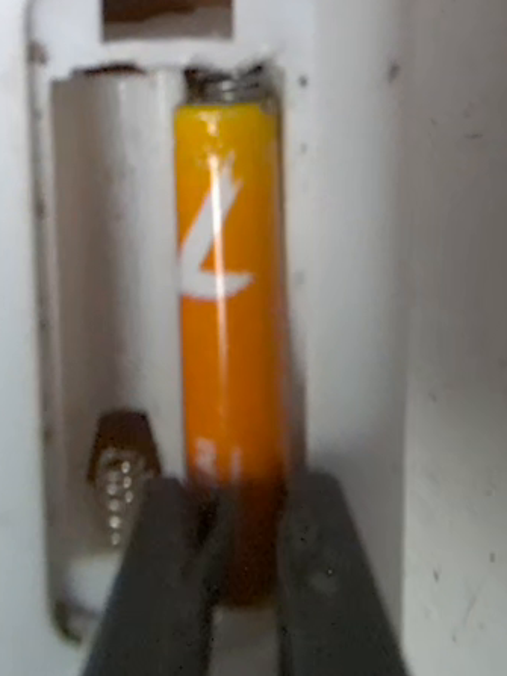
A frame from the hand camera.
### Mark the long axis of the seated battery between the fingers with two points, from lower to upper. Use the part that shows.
(255, 607) and (218, 71)

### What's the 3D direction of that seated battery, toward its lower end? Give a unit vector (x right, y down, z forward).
x=0.07, y=0.92, z=0.39

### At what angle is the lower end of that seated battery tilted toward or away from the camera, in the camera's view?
23 deg away

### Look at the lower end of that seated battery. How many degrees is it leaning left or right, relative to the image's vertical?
4 deg right

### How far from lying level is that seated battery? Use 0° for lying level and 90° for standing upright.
19 deg

